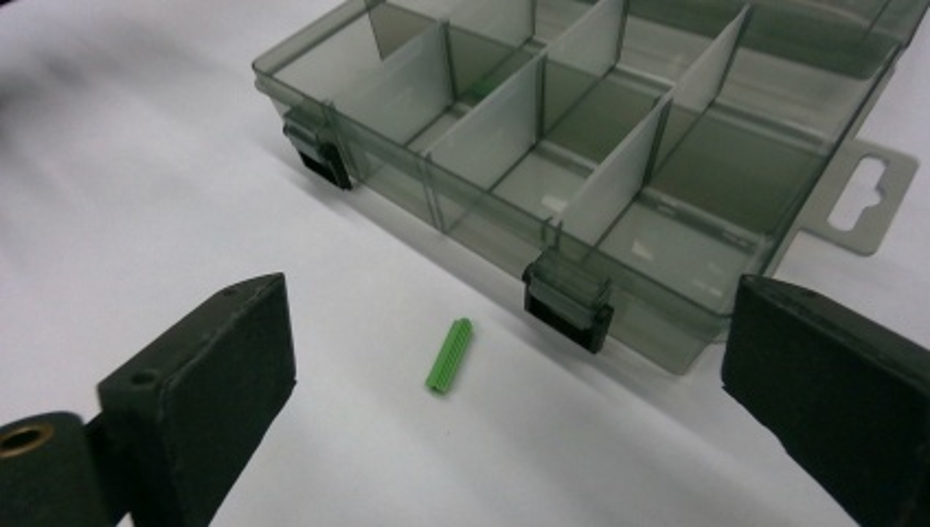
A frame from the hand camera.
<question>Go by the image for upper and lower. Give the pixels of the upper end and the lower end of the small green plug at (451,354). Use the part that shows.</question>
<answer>(467,317) and (434,392)</answer>
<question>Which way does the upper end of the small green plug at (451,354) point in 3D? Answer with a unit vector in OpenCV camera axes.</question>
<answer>[0.38, -0.80, 0.47]</answer>
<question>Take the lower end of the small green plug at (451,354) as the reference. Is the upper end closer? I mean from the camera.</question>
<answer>no</answer>
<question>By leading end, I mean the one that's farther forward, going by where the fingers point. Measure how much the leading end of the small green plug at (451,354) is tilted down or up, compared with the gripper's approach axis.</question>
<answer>43 deg up</answer>
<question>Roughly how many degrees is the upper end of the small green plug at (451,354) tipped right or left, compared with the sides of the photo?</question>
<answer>24 deg right</answer>
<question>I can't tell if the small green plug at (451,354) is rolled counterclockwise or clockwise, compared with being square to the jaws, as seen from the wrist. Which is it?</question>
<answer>clockwise</answer>
